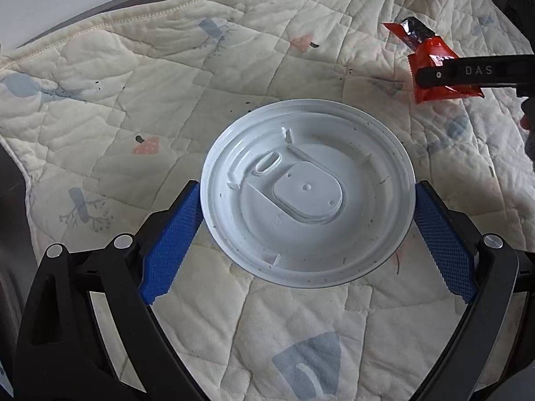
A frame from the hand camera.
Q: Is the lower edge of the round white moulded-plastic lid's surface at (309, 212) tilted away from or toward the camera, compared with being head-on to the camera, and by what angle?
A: Toward the camera by 16°.
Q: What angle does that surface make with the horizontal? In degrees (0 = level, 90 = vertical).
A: 11°.
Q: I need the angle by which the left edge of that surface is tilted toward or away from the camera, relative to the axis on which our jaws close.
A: Toward the camera by 1°.
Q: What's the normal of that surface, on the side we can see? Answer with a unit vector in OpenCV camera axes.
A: [-0.11, -0.31, -0.94]
